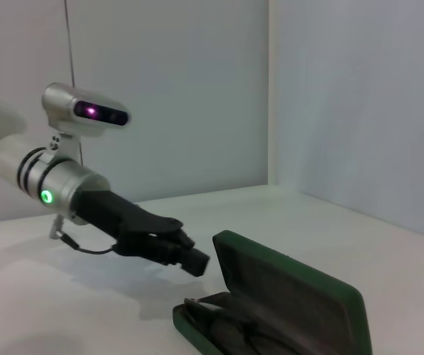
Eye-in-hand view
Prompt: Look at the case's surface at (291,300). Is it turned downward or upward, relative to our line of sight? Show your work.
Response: Normal (right, down, forward): (-0.79, 0.32, -0.52)
Result: downward

